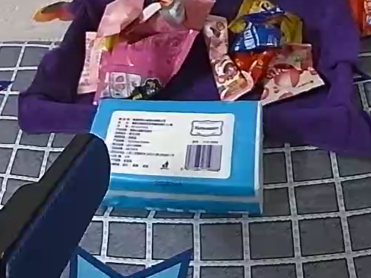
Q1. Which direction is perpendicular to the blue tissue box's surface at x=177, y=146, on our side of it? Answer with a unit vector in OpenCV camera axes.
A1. x=-0.19, y=-0.51, z=-0.84

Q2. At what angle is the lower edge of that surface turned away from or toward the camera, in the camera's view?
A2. 31 degrees toward

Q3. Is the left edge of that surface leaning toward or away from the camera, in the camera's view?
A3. away

